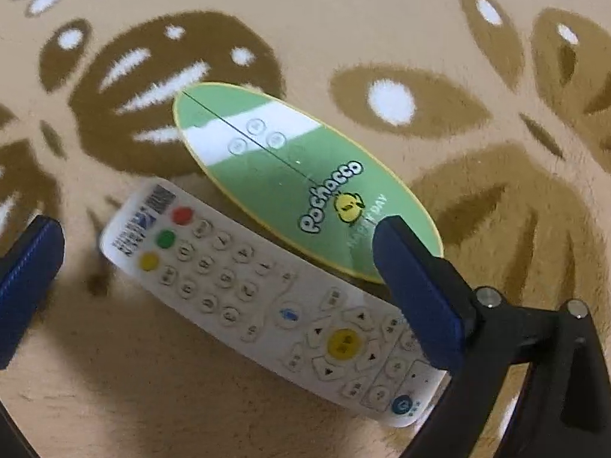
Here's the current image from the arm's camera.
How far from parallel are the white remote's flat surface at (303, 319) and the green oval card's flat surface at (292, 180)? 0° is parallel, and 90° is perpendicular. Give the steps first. Normal (right, down, forward): (0.03, -0.24, -0.97)
Other normal: (0.06, -0.28, -0.96)
Result: 3°.
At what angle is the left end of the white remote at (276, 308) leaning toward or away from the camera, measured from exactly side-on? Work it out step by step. Ends: left (127, 200); right (435, 394)
Axis, right to left (right, down, forward): (-0.85, -0.52, 0.10)
Result: Away from the camera by 3°.
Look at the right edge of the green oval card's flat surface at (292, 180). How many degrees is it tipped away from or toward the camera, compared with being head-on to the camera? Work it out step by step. Normal (right, down, forward): (0.06, -0.28, -0.96)
Result: Away from the camera by 1°.
